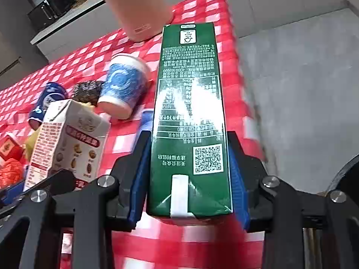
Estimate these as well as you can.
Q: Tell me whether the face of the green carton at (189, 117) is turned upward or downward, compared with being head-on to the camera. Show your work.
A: Normal (right, down, forward): (-0.15, -0.42, -0.89)
Result: upward
